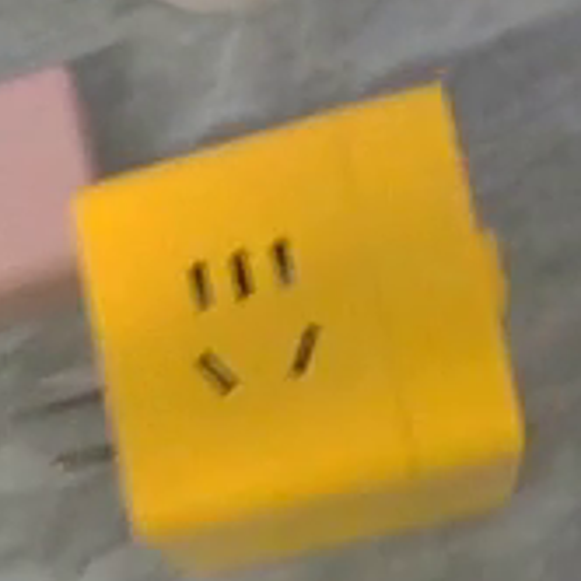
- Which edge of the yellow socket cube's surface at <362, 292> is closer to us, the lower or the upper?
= The lower edge
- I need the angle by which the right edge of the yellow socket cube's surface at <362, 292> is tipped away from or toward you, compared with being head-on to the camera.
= Toward me by 2 degrees
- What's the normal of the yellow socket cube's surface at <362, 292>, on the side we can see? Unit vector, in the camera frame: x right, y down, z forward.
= x=-0.07, y=-0.25, z=-0.96
